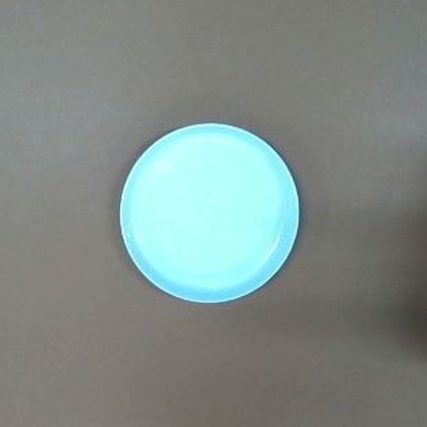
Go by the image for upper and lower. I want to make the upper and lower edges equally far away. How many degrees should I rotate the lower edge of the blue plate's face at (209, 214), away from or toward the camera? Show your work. Normal (right, down, forward): (0.04, 0.10, -0.99)
Result: Turn it 6 degrees toward the camera.
